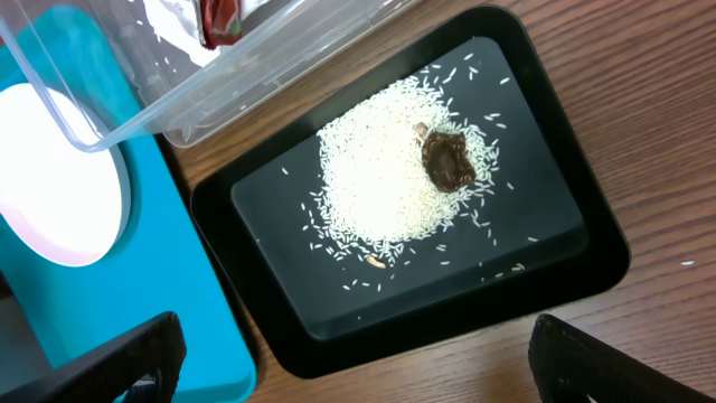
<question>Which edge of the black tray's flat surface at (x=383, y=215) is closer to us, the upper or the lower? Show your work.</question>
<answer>Normal (right, down, forward): x=-0.28, y=0.26, z=-0.92
Result: The upper edge.</answer>
